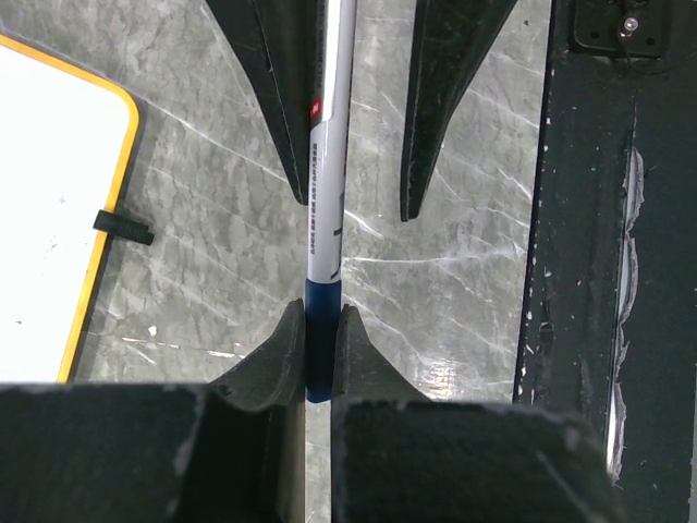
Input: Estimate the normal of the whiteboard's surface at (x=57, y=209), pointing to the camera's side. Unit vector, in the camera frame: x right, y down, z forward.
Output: [0.58, 0.06, -0.81]
